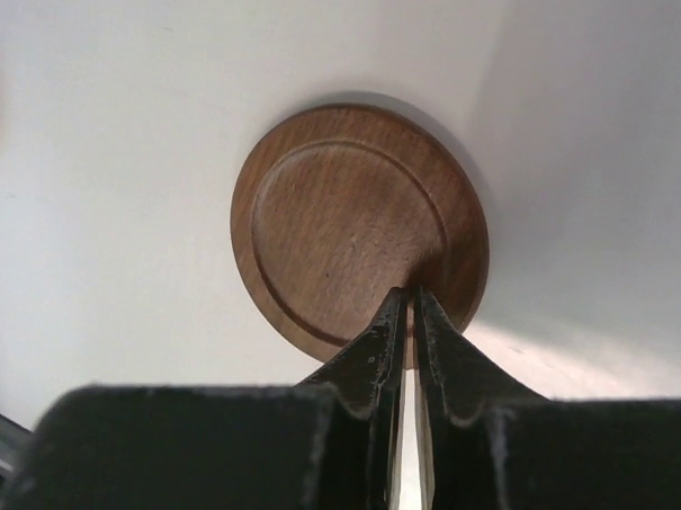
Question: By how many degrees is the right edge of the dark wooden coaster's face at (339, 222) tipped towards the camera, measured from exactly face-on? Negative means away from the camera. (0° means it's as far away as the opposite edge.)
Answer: 29

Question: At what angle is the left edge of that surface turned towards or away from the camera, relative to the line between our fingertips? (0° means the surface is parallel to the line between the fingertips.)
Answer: 20° away

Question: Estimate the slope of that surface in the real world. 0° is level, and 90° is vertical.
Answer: 1°

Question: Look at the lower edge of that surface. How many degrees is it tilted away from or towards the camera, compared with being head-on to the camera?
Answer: 15° away

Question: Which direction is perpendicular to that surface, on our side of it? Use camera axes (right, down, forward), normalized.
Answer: [-0.48, 0.28, -0.83]

